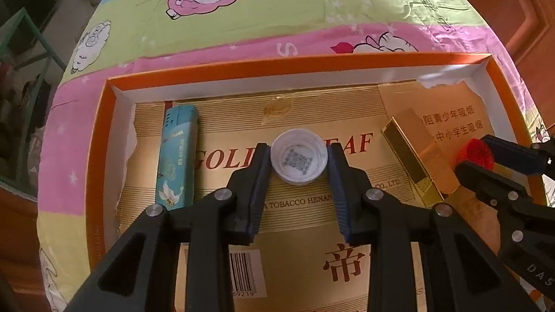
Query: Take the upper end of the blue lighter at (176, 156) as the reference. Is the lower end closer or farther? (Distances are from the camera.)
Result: Closer.
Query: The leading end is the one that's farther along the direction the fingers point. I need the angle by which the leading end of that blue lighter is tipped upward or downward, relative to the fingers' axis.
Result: Up by 40 deg.
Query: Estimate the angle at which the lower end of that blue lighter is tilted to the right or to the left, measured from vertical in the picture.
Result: Left by 5 deg.
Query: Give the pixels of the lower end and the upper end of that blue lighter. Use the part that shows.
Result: (174, 210) and (183, 102)
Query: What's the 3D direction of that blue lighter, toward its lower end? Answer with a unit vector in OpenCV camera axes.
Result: (0.09, 0.94, -0.33)
